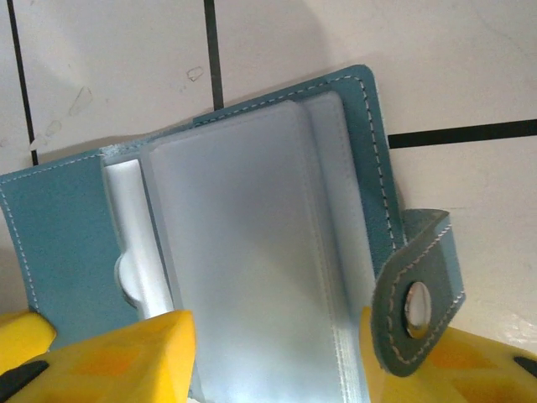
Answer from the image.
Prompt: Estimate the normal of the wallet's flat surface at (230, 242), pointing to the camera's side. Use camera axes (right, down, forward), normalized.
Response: [-0.36, 0.12, -0.92]

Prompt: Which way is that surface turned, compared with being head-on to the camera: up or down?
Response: Down.

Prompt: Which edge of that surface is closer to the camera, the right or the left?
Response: Right.

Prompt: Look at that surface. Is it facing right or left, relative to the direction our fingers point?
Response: Left.

